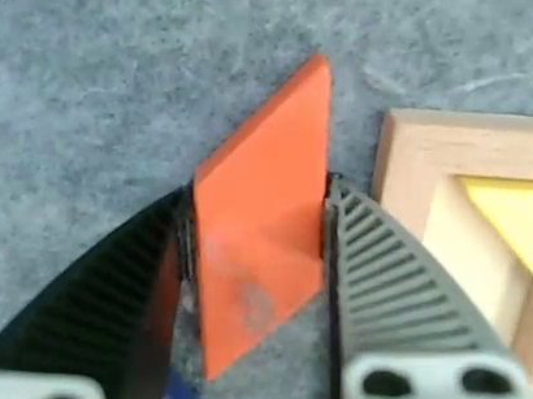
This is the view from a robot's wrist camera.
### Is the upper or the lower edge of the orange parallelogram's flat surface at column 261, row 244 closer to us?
the upper edge

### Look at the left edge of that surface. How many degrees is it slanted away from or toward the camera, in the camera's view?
toward the camera by 3 degrees

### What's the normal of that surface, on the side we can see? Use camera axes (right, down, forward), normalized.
[0.06, 0.48, -0.88]

